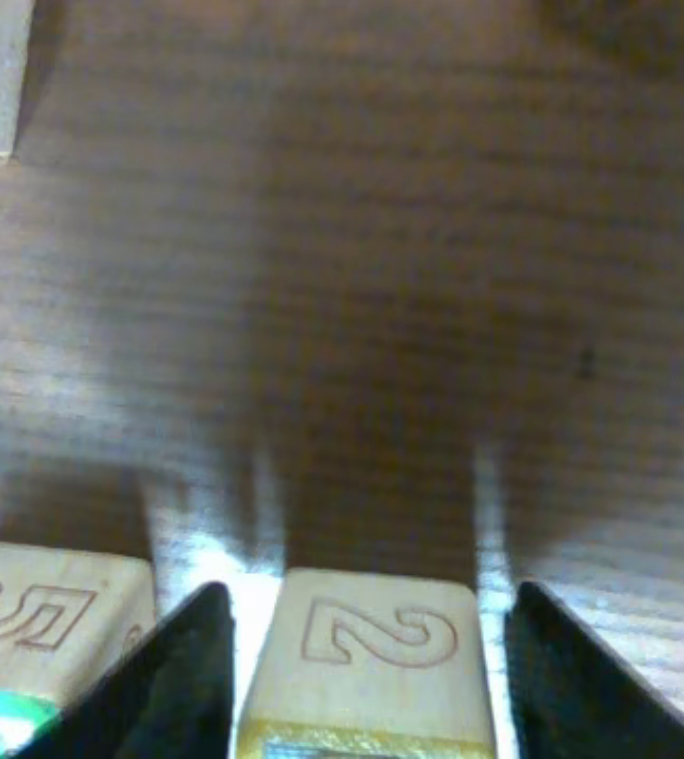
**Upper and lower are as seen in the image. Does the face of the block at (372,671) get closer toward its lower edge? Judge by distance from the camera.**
yep

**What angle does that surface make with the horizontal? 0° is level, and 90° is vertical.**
86°

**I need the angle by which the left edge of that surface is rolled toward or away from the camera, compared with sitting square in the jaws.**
3° toward

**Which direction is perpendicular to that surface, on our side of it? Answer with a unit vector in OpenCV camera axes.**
x=0.05, y=-0.93, z=-0.36

